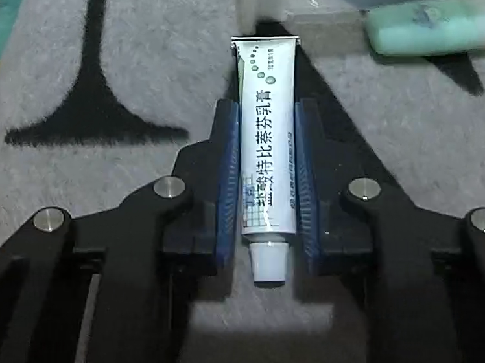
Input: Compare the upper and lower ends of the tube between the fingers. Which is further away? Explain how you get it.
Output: Ends: lower (268, 284); upper (268, 36)
Axis, upper to lower (right, down, forward): x=-0.02, y=0.99, z=-0.14
Result: upper
